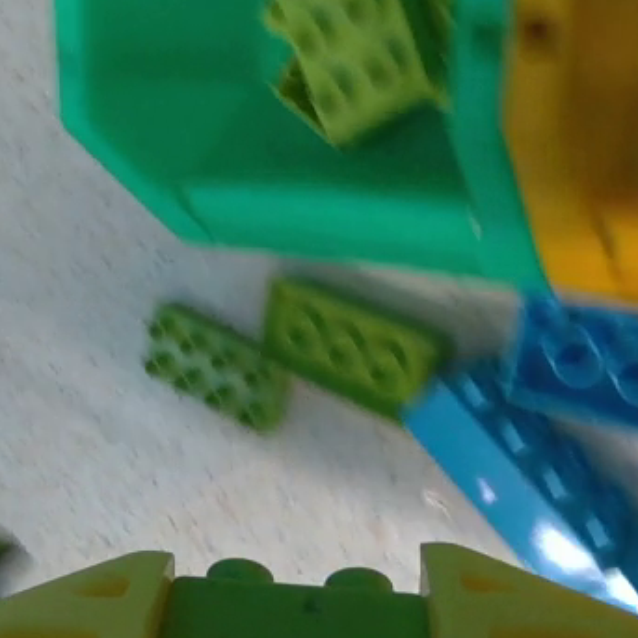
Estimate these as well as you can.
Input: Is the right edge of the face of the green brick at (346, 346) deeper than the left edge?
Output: no
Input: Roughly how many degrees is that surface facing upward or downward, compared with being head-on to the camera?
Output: down by 14 degrees
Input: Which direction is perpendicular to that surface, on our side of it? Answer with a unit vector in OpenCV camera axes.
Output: (-0.51, 0.19, -0.84)
